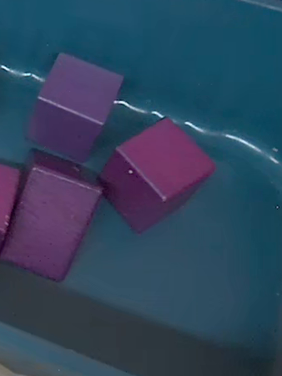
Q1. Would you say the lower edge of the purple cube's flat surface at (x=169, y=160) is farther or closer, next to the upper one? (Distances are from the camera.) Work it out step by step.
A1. Normal (right, down, forward): (0.34, -0.48, -0.81)
Result: Closer.

